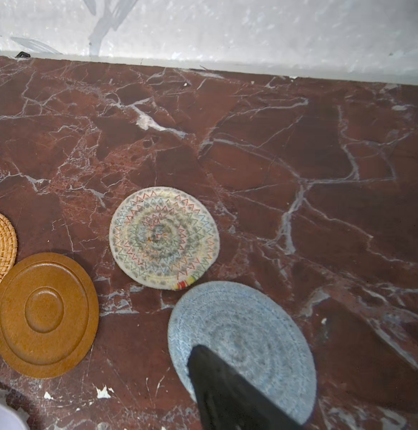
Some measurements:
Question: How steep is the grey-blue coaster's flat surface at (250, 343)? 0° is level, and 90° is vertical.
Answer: 1 degree.

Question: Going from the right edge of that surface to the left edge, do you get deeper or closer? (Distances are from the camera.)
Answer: Closer.

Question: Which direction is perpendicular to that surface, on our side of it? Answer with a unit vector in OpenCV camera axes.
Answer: x=0.28, y=-0.43, z=-0.86

